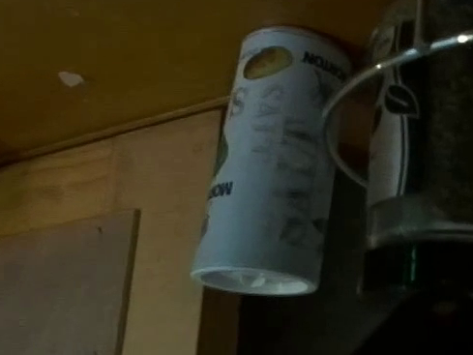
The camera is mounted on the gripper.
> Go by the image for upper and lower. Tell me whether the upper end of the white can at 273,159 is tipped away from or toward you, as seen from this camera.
Away from me
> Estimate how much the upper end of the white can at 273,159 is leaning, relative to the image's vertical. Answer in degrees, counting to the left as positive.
-6
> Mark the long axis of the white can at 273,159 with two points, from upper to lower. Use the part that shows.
286,26 and 259,294
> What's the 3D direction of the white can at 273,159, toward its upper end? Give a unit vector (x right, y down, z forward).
(0.09, -0.95, 0.31)
